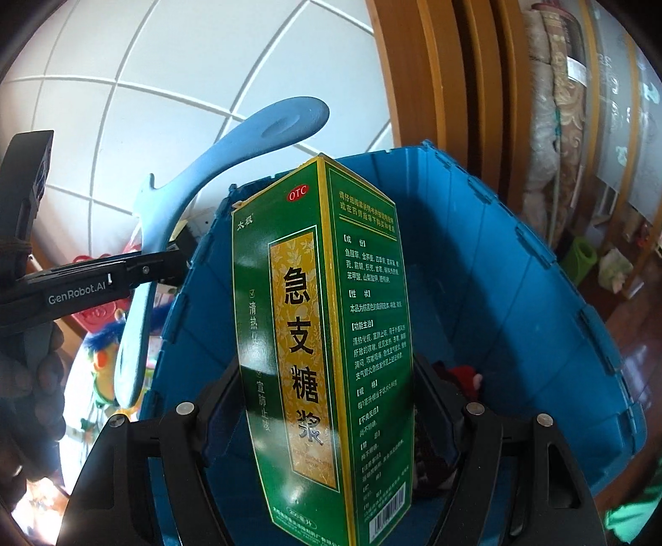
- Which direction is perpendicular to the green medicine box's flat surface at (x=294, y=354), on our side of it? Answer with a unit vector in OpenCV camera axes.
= x=-0.61, y=-0.12, z=-0.78
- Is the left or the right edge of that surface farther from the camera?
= The left edge
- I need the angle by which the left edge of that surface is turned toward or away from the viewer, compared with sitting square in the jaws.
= Away from the viewer by 38°
